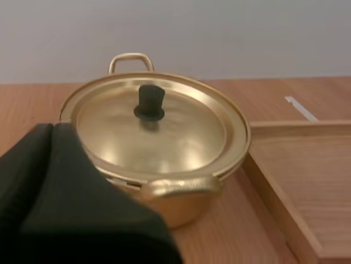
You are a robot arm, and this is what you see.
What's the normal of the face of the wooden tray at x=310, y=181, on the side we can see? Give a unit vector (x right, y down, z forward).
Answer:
(0.12, -0.80, -0.59)
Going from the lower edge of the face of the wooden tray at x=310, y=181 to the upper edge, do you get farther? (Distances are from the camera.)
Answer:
yes
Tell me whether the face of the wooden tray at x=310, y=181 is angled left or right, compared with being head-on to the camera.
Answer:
right
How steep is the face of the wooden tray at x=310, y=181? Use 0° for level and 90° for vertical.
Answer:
0 degrees
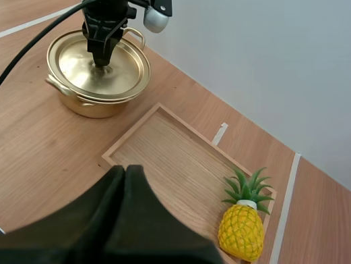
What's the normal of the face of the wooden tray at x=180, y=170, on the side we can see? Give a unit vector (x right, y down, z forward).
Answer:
(0.37, -0.54, -0.76)
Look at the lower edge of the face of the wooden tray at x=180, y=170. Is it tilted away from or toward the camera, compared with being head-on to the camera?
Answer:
toward
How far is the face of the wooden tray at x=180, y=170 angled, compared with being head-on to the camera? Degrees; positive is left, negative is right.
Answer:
-25
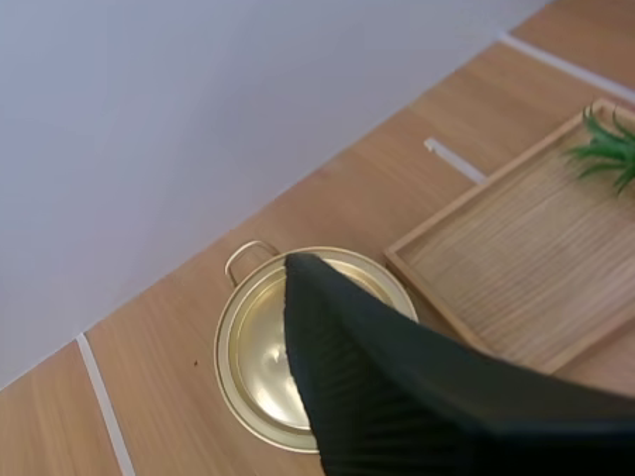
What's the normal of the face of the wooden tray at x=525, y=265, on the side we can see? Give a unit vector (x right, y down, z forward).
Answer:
(-0.24, -0.50, -0.83)
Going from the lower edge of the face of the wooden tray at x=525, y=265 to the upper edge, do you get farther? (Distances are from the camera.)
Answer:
yes
